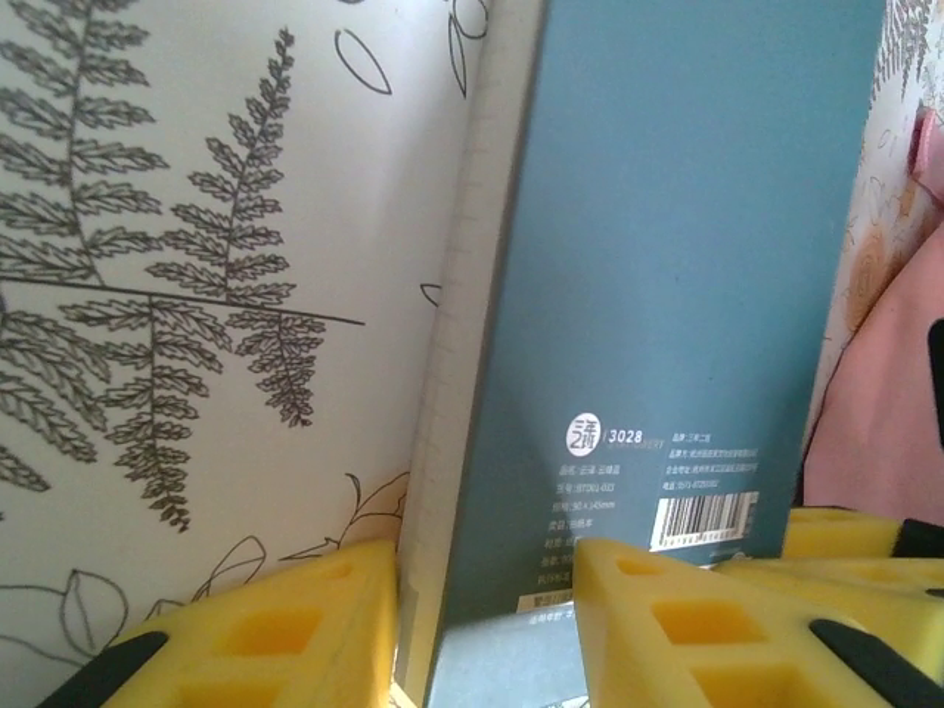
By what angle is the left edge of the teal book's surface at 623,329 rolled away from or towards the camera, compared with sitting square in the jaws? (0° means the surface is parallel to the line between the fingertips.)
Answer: 34 degrees towards.
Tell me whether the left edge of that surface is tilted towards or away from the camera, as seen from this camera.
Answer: Towards.
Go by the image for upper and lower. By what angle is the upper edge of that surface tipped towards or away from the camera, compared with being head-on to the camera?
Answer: 11 degrees towards.
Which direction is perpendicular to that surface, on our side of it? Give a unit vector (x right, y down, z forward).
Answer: [0.54, 0.16, -0.83]
